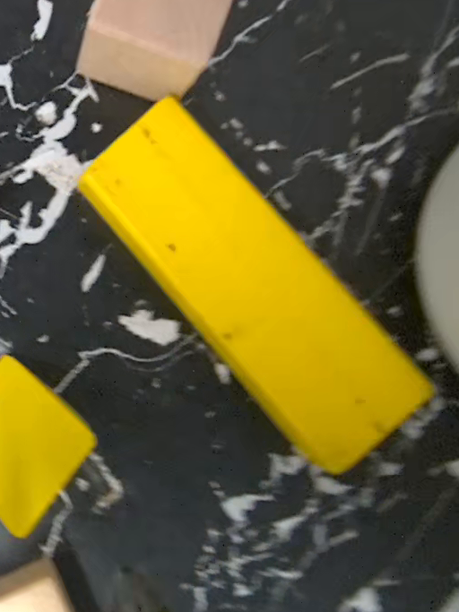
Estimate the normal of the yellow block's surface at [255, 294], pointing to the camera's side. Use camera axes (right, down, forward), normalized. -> [0.29, 0.02, -0.96]
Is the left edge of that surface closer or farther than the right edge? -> closer
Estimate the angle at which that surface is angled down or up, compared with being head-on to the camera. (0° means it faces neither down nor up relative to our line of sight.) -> 0°
